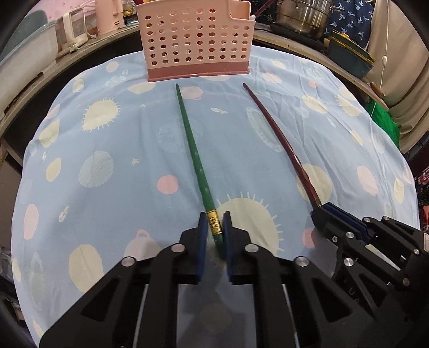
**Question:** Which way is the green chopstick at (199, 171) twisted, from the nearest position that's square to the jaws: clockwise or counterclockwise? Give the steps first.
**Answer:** Ends: upper (176, 83); lower (225, 258)
Axis, lower to upper (right, down, forward): (-0.27, -0.83, 0.48)
Fingers: (-0.01, -0.27, 0.96)
Result: Counterclockwise

